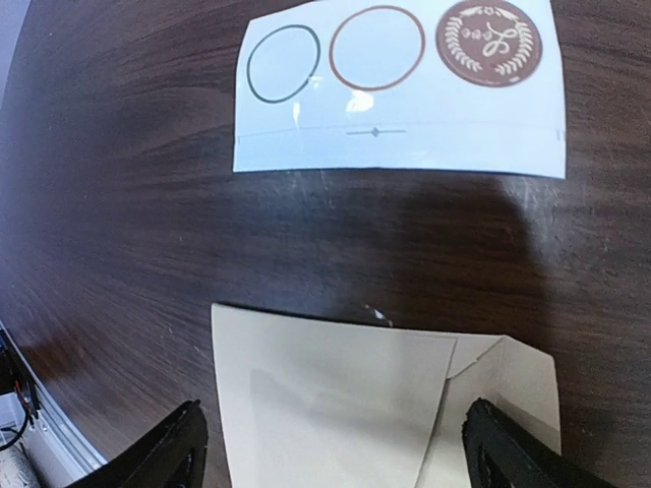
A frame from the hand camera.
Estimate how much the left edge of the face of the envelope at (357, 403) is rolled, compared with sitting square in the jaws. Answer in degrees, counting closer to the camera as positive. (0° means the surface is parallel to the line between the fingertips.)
-25
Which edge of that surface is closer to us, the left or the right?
the right edge
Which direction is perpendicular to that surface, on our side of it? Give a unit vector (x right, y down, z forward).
[-0.44, 0.06, -0.90]
